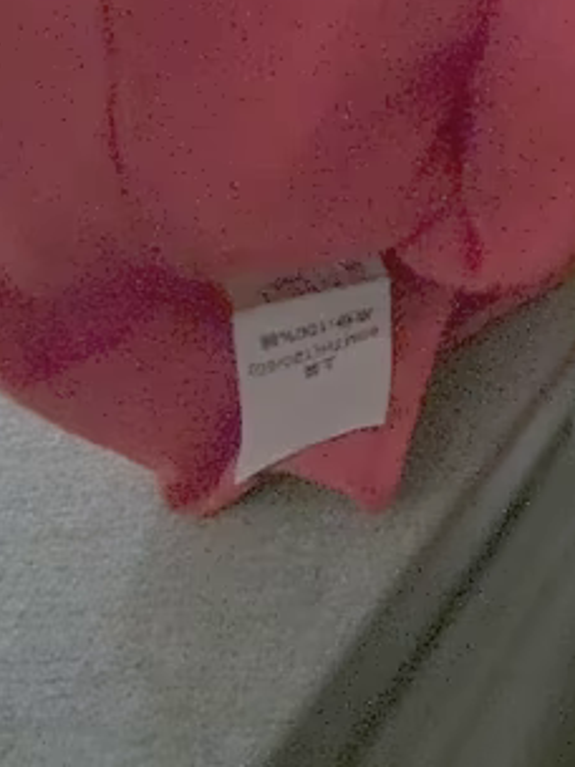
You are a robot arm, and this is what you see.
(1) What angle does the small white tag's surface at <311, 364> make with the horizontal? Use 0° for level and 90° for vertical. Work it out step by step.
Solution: Normal (right, down, forward): [-0.18, 0.08, -0.98]
Up: [-0.48, -0.65, -0.59]
Result: 52°
